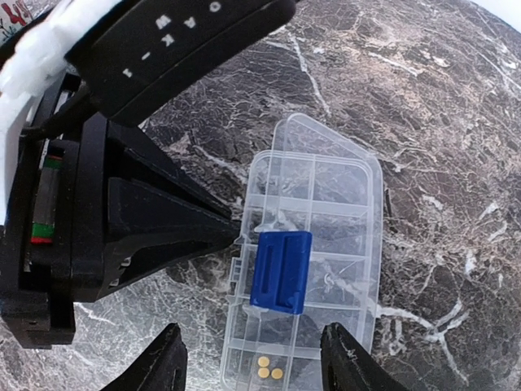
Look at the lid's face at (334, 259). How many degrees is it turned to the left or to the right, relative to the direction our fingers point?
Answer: To the left by 6 degrees.
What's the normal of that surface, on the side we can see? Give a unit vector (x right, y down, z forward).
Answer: [-0.06, -0.31, -0.95]
